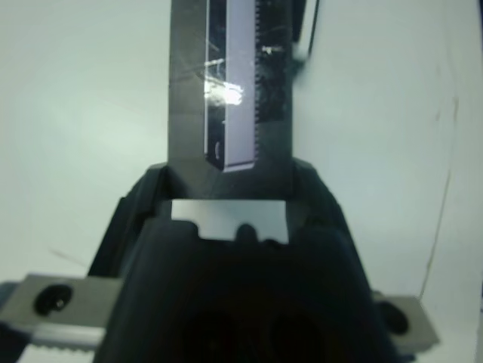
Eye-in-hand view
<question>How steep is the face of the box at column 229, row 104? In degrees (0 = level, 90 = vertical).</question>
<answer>16 degrees</answer>
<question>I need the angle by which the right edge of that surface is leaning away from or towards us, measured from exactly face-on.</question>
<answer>5 degrees towards us</answer>
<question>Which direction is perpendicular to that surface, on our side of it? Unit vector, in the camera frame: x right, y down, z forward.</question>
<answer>x=-0.03, y=-0.03, z=-1.00</answer>
